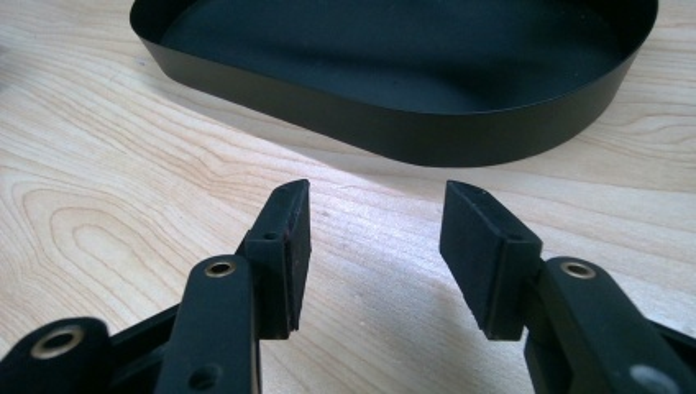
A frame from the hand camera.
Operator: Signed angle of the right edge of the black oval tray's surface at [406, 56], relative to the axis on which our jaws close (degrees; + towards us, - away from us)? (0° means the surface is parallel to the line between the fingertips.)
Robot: 11
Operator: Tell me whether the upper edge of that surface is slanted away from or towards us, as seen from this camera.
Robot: Away
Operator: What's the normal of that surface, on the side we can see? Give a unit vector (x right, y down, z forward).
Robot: (-0.19, -0.56, -0.81)
